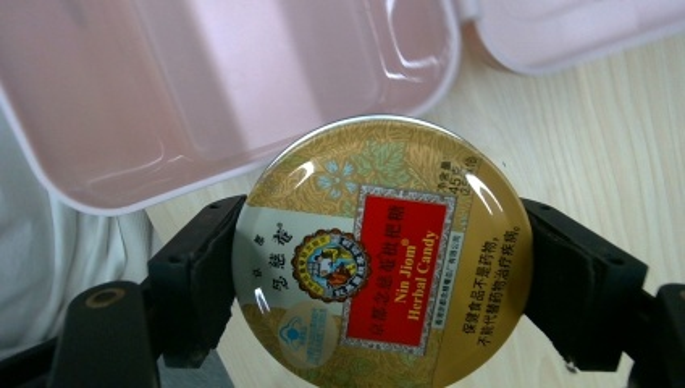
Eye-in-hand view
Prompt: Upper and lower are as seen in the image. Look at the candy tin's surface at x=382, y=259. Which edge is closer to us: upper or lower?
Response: Upper

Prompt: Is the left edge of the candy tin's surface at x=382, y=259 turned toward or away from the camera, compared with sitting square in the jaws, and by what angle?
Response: Away by 4 deg

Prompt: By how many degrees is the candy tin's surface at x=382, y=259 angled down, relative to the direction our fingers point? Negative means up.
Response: -9

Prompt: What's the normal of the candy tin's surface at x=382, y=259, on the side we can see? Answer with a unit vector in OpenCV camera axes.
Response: (-0.06, 0.16, -0.99)

